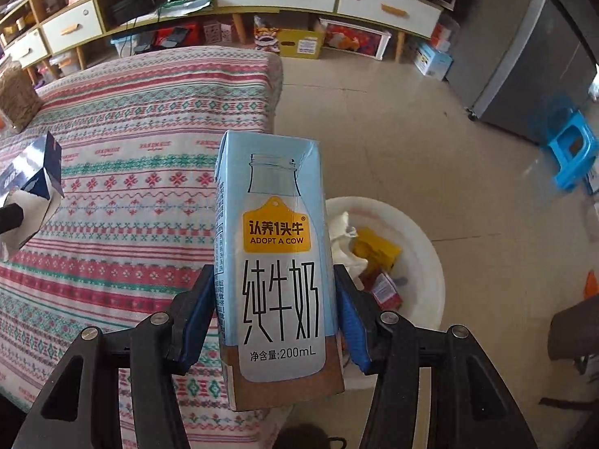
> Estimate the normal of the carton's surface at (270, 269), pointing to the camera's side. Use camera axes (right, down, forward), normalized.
[0.33, -0.17, -0.93]
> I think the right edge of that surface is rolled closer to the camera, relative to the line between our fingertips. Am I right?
No.
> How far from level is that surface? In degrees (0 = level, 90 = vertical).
17 deg.
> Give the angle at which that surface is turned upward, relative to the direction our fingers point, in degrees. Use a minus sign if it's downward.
29
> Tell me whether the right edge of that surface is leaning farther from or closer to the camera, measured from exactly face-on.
Farther.
